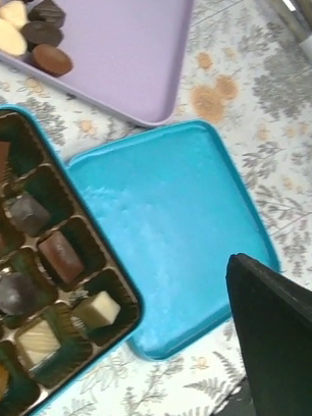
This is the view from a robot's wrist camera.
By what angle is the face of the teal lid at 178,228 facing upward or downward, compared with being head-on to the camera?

Up by 16 degrees.

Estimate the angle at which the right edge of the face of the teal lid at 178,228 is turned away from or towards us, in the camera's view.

Away by 36 degrees.

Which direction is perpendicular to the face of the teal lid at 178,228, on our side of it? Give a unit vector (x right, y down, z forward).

x=0.52, y=-0.26, z=-0.81

